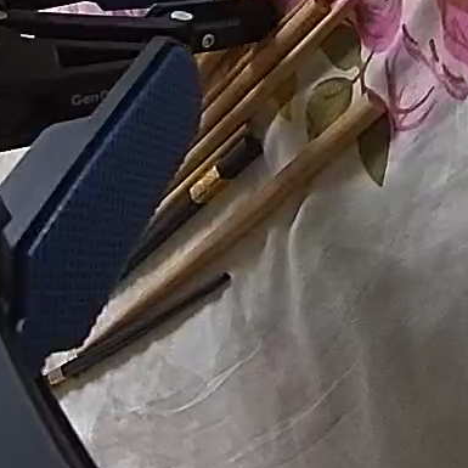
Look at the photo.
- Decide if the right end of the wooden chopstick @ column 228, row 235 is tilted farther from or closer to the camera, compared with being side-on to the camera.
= closer to the camera
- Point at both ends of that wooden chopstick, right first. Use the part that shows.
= column 378, row 97 and column 78, row 365
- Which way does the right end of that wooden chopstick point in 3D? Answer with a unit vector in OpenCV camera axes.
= [0.54, -0.50, -0.68]
